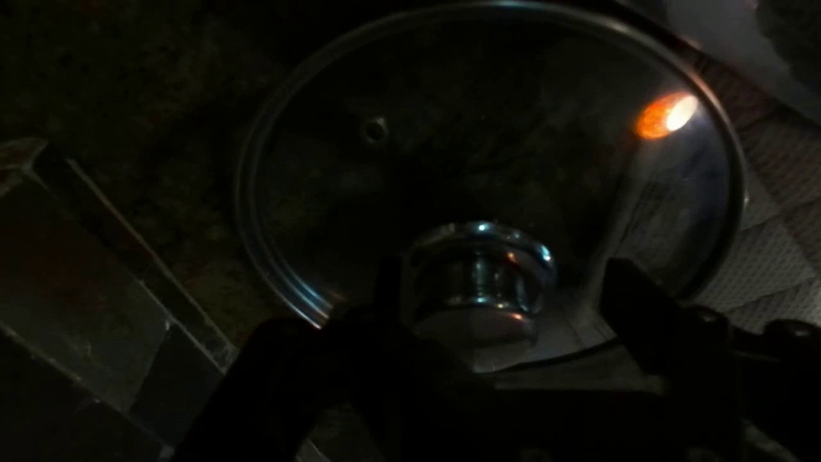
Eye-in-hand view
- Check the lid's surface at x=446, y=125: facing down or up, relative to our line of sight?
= Down
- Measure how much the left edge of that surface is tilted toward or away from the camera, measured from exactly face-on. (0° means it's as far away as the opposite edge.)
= Away by 2°
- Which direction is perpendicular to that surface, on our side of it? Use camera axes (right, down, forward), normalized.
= (-0.09, 0.68, -0.73)
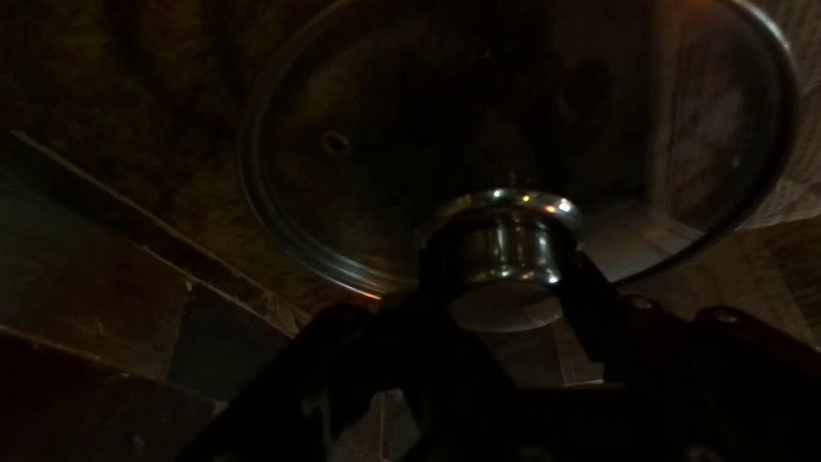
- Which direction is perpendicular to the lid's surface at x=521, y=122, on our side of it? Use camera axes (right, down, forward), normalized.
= (-0.03, 0.77, -0.64)
